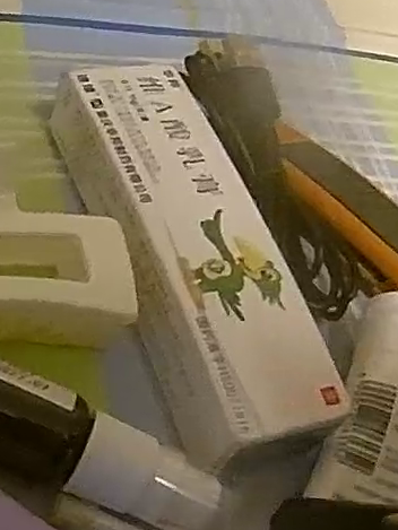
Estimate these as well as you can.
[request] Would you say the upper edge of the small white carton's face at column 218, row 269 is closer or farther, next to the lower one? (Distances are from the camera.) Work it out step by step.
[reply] Normal (right, down, forward): (0.36, -0.56, -0.75)
Result: Farther.
